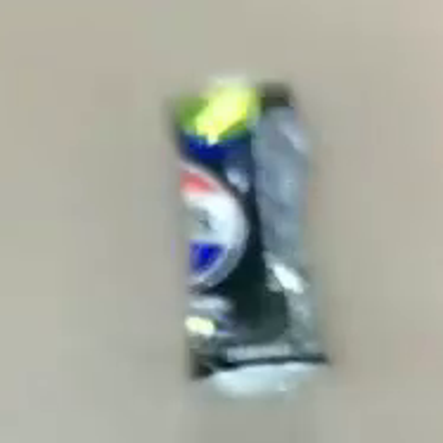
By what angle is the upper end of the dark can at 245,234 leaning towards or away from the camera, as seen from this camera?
14° away
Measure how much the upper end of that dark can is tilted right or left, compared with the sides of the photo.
5° left
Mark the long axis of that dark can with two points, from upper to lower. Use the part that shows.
228,77 and 258,392
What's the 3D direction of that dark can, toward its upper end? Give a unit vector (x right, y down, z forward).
(-0.08, -0.96, 0.26)
